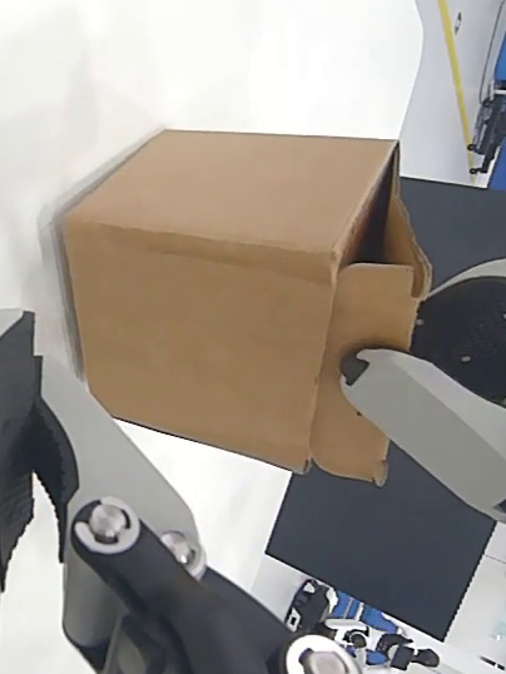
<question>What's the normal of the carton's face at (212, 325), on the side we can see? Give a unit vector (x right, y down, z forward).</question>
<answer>(-0.26, 0.54, -0.80)</answer>
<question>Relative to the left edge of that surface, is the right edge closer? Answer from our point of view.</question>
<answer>yes</answer>
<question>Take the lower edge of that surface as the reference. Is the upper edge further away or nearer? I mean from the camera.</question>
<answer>nearer</answer>
